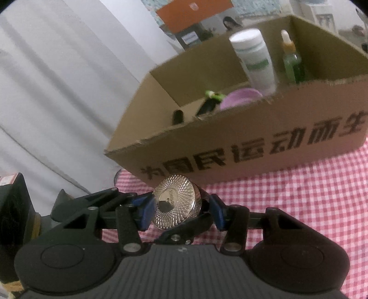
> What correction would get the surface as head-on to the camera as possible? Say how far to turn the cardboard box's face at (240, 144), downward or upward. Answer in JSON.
{"turn": "up", "degrees": 51}
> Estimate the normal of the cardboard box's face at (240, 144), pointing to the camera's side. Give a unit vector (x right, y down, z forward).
(-0.11, 0.80, -0.59)
